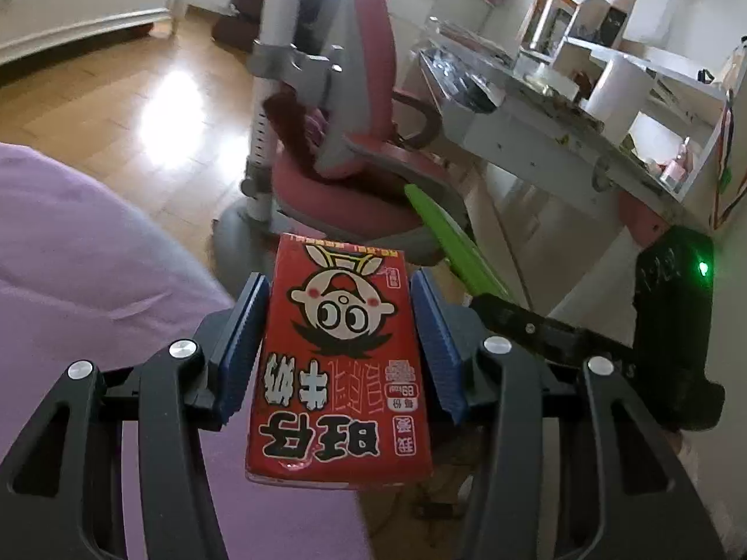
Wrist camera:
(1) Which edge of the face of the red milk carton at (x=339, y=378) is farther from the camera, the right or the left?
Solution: The right edge
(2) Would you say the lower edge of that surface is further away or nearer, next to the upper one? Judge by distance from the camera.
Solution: Nearer
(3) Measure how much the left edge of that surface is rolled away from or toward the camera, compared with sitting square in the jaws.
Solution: 7 deg toward the camera
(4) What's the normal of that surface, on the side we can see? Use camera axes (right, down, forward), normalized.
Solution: [0.21, -0.56, -0.80]
